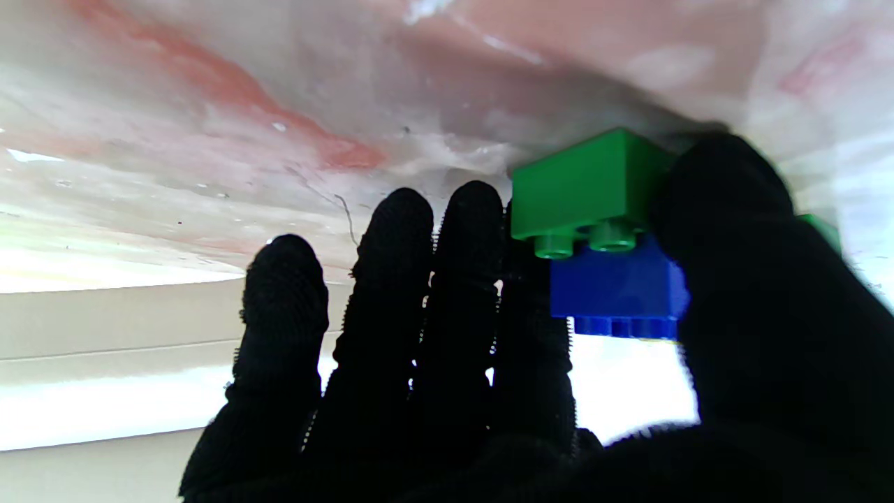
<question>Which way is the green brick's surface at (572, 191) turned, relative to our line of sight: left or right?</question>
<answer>Left</answer>
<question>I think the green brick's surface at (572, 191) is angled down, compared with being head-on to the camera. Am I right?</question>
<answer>No</answer>
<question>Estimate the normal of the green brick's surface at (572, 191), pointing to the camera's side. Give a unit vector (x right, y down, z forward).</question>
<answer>[-0.78, -0.10, -0.61]</answer>
